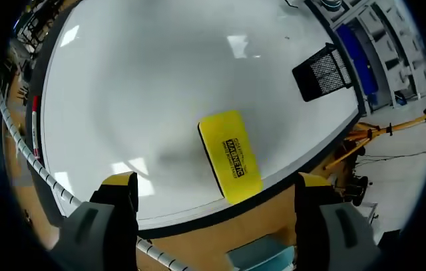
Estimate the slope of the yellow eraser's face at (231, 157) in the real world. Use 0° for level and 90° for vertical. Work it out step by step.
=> Normal (right, down, forward): (0.18, -0.07, -0.98)
Up: (0.20, -0.06, -0.98)
Result: 1°
